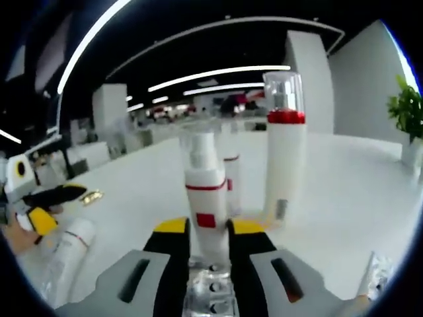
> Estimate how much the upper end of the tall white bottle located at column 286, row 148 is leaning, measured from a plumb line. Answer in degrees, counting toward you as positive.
-3
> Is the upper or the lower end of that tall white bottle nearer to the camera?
upper
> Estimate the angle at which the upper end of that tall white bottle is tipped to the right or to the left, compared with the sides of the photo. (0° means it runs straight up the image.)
right by 3 degrees
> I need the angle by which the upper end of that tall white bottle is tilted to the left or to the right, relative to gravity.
right by 1 degree
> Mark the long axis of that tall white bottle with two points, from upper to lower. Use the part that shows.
column 282, row 71 and column 274, row 225
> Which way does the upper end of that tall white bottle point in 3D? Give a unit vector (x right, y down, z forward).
x=-0.06, y=-0.96, z=-0.26
